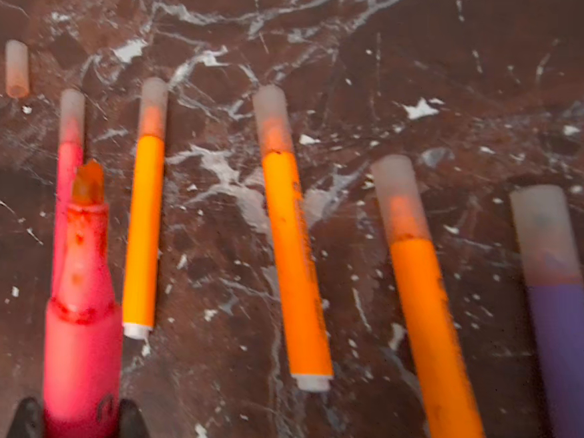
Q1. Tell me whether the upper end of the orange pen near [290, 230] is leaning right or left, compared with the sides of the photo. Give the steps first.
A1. Ends: upper [267, 86]; lower [314, 391]
Result: left

